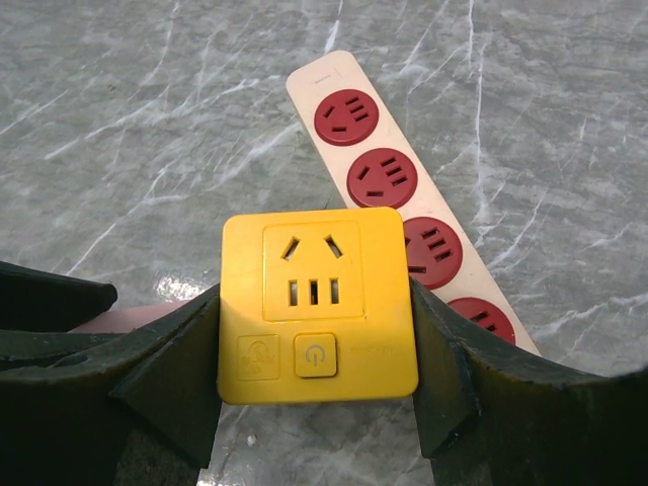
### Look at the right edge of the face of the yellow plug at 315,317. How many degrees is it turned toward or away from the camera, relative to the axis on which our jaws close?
1 degree away.

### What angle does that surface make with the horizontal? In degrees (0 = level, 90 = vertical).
7 degrees.

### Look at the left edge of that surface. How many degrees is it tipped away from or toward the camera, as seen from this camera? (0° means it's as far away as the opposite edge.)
2 degrees away.

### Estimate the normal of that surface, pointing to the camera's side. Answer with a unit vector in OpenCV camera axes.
x=-0.01, y=-0.24, z=-0.97

